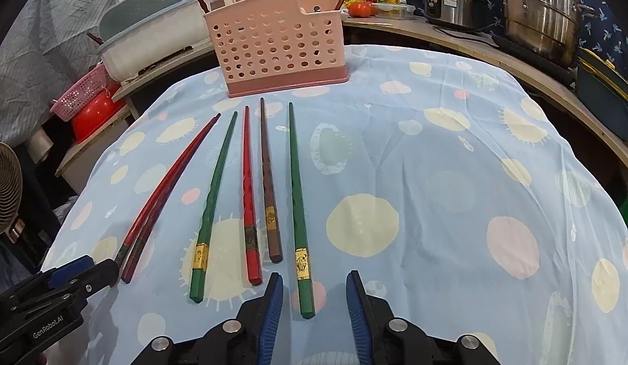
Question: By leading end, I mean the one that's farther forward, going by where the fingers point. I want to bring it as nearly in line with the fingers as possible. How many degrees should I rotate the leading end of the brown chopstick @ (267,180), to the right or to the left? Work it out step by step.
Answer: Ends: upper (262,97); lower (276,263)
Axis, lower to upper (right, down, forward): (-0.19, -0.65, 0.73)
Fingers: (0.01, -0.10, 0.99)
Result: turn it 14° to the right

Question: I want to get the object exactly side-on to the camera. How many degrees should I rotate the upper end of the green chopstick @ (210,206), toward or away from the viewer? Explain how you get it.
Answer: Ends: upper (236,112); lower (195,303)
Axis, lower to upper (right, down, forward): (-0.12, -0.66, 0.74)
Result: turn it 50° toward the viewer

